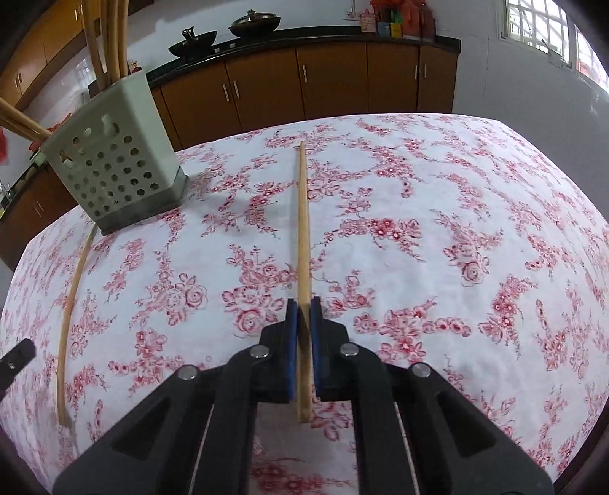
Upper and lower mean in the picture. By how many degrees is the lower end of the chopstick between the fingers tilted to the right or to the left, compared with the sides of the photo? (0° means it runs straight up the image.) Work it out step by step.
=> Ends: lower (305,422); upper (302,141)
Result: 0 deg
